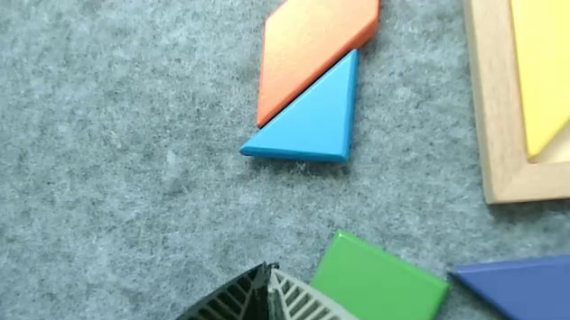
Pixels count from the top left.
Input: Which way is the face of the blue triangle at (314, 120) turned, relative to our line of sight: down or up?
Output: up
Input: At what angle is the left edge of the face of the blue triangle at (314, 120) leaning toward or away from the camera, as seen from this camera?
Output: 7 deg away
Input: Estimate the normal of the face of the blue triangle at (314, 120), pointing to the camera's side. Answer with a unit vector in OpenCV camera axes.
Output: [-0.18, -0.23, -0.96]
